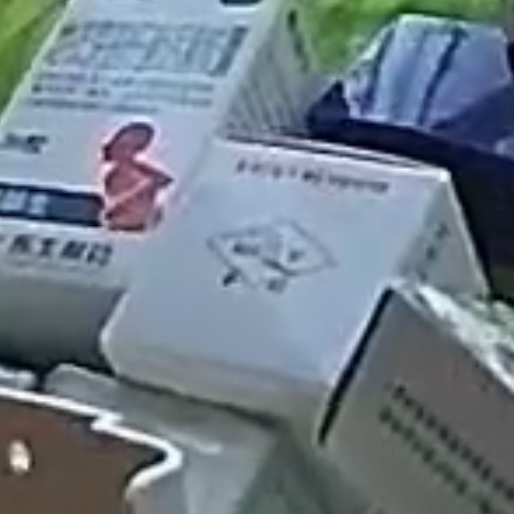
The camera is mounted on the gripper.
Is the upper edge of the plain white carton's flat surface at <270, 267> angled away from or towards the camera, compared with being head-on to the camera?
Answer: away
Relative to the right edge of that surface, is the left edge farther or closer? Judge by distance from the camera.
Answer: farther
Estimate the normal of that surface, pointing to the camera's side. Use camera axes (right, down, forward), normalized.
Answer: [-0.34, -0.64, -0.69]
